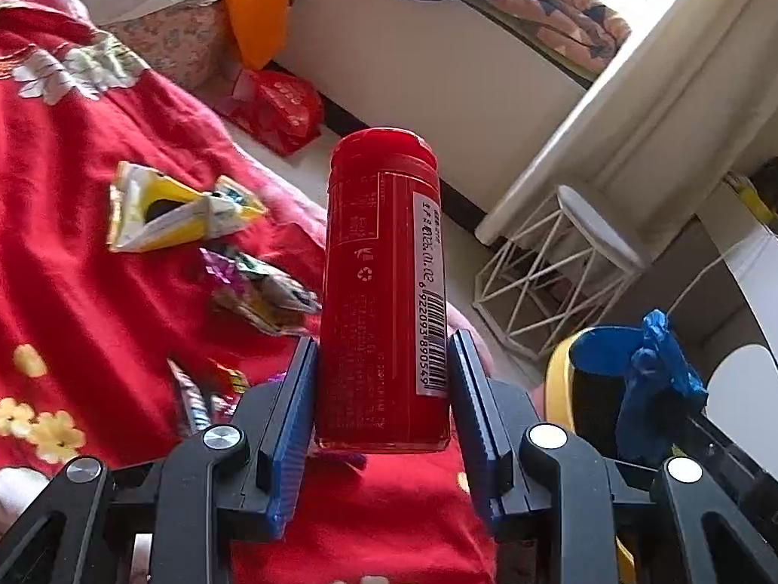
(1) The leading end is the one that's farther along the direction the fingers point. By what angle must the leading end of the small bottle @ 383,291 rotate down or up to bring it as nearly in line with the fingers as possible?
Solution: turn it down by 48°
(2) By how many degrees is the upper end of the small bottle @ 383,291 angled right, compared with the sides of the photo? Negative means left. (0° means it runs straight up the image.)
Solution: 0
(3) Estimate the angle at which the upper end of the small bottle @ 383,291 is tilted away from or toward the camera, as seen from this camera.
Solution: away by 23°
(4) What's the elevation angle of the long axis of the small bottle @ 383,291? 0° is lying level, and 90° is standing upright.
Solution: 24°
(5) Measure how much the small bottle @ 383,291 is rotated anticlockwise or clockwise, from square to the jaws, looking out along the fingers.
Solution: clockwise by 1°
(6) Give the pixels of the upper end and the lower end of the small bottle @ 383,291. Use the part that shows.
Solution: 383,128 and 382,452
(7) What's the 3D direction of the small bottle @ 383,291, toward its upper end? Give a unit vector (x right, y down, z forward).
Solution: x=0.00, y=-0.94, z=0.35
